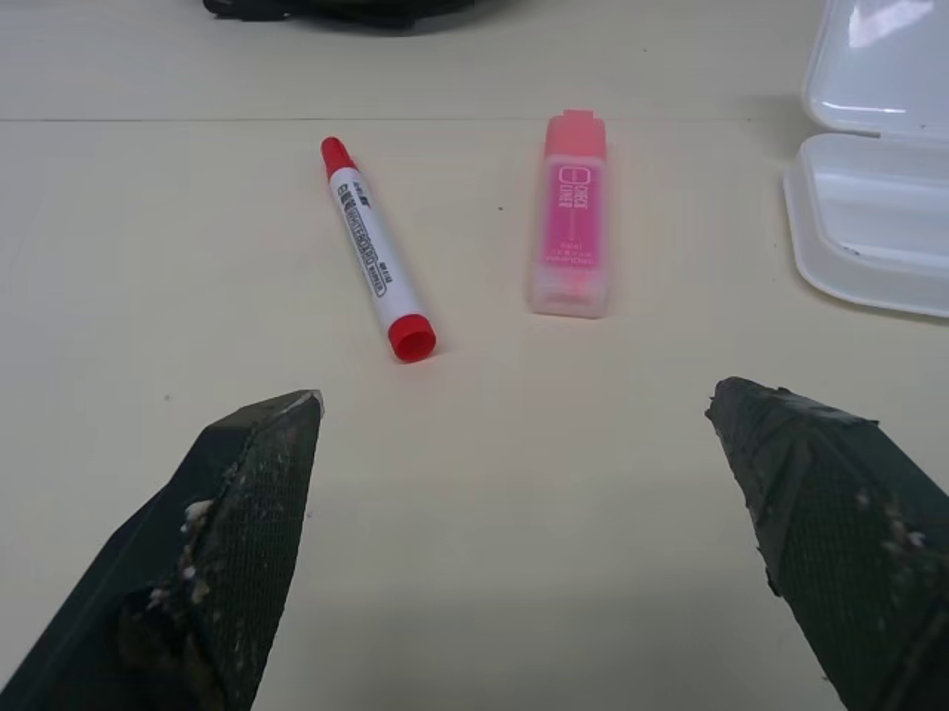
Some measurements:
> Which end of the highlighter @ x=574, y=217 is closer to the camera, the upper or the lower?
Lower
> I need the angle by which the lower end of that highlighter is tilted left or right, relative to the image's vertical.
2 deg left
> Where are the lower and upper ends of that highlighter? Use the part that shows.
x=570, y=316 and x=579, y=111
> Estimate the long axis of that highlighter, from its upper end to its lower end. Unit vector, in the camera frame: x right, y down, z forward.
[-0.14, 0.76, -0.64]
